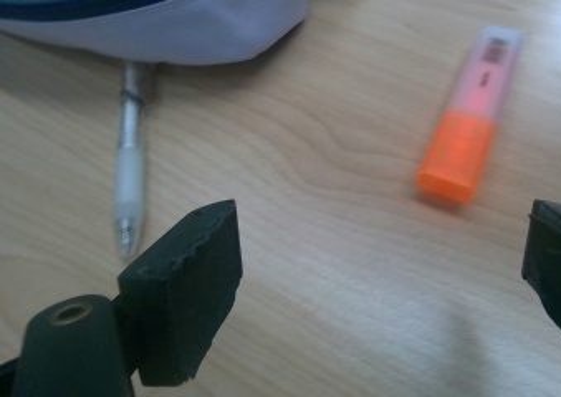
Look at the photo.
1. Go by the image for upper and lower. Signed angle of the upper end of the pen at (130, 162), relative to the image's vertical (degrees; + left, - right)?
-3
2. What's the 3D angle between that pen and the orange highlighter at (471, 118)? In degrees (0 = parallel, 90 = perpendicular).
42°
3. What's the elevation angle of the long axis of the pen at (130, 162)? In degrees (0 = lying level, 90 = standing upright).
0°
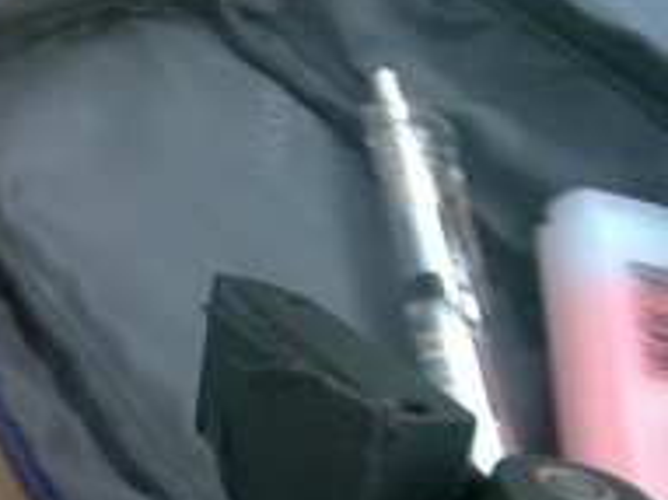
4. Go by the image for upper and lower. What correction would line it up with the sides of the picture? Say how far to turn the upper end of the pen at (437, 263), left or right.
Turn it right by 13°
